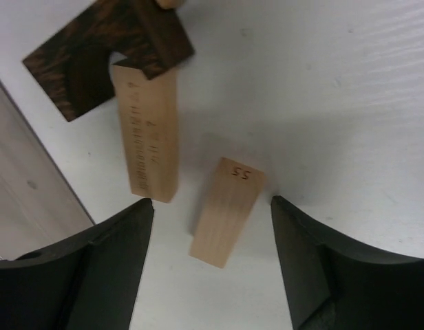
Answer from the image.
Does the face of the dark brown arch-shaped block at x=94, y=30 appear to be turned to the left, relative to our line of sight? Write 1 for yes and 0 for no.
1
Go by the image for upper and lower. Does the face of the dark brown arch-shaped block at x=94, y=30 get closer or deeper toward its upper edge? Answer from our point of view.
closer
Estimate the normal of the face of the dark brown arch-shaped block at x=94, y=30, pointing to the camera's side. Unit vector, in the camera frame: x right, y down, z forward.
[-0.31, 0.53, -0.79]
